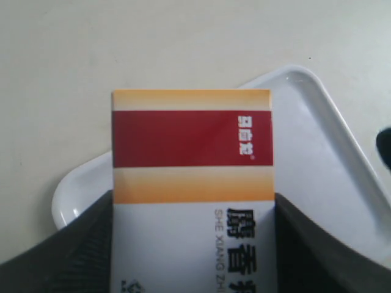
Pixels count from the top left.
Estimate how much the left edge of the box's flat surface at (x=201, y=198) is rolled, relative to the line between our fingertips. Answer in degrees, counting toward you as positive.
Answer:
4
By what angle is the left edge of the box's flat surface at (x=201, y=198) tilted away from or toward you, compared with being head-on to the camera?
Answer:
toward me by 6 deg
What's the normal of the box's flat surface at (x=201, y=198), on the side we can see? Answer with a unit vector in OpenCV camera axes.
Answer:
[0.08, -0.07, -0.99]
